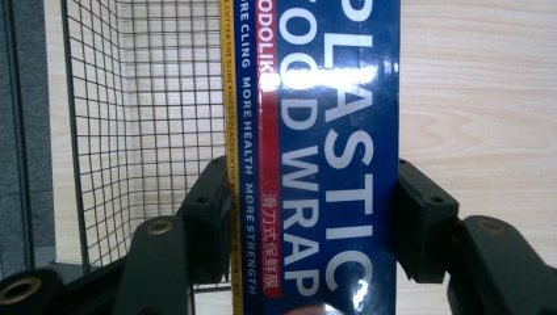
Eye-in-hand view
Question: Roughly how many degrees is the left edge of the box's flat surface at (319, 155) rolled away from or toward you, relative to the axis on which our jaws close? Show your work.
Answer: Normal (right, down, forward): (0.13, 0.05, -0.99)
Line between the fingertips: (1.00, 0.00, 0.00)
Result: 8° toward me.

